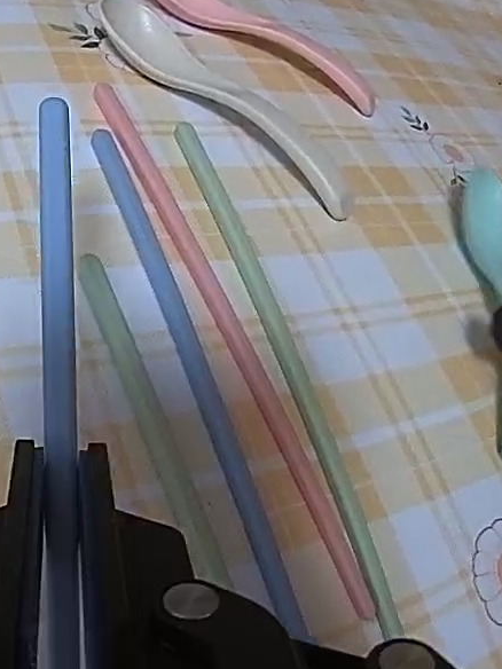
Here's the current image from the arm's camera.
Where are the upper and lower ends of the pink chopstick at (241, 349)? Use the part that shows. (96, 85) and (370, 619)
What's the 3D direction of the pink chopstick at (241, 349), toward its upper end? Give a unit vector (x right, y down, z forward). (-0.44, -0.81, 0.38)
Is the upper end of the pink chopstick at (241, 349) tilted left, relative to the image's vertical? yes
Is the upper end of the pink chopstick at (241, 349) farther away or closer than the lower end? farther away
